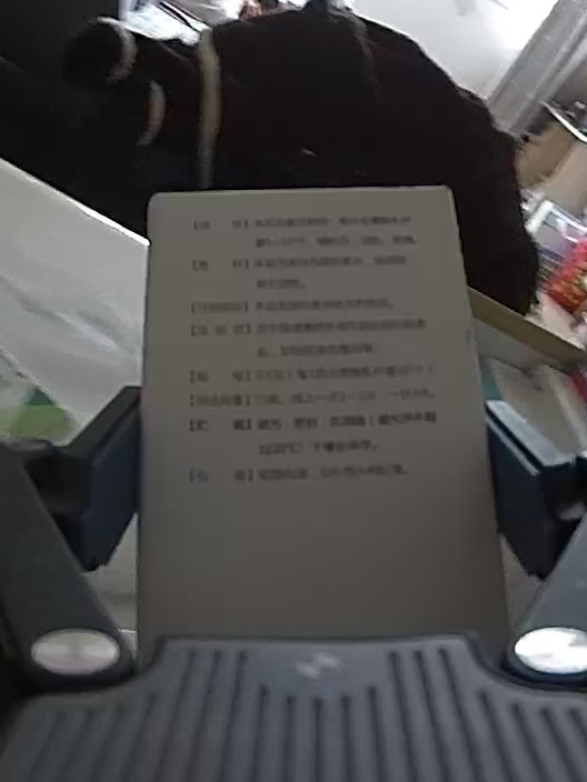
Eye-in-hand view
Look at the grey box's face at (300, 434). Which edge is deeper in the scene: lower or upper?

the upper edge

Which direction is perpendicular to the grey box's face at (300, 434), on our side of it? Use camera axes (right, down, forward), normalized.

[-0.02, -0.36, -0.93]

